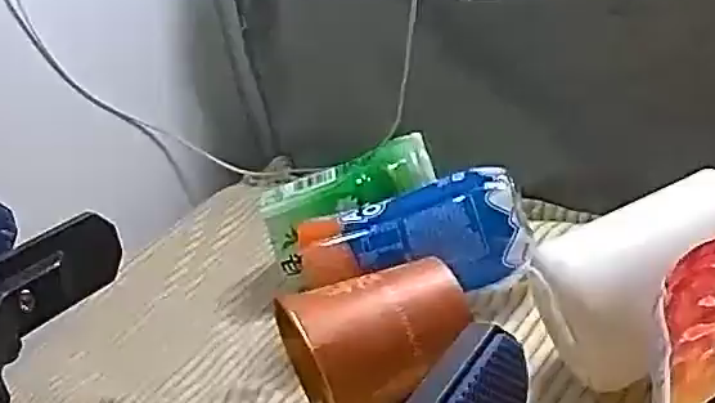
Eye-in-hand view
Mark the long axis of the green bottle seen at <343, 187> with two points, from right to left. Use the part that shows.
<430, 155> and <257, 219>

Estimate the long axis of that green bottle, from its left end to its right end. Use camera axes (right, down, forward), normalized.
(0.93, -0.33, -0.13)

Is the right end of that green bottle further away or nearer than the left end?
Nearer.

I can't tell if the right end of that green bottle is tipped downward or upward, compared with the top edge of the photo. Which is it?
Upward.

